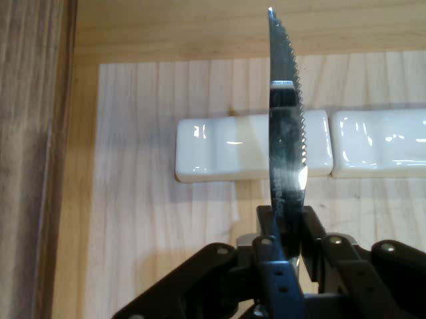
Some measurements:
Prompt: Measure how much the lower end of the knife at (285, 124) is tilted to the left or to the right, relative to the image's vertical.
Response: Right by 3 degrees.

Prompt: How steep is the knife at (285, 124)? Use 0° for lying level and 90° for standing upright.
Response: 13 degrees.

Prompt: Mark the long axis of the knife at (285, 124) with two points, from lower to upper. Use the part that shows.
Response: (291, 236) and (280, 7)

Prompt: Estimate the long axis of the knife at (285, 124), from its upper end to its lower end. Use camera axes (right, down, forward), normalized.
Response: [0.05, 1.00, 0.00]

